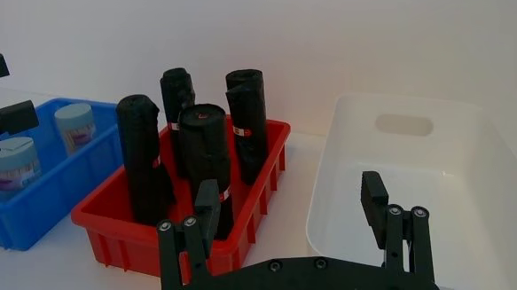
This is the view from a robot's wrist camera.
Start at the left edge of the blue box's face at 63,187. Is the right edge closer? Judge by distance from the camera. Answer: no
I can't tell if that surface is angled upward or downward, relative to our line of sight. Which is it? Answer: down
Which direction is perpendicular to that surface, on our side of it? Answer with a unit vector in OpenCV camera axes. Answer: [0.95, 0.17, -0.27]
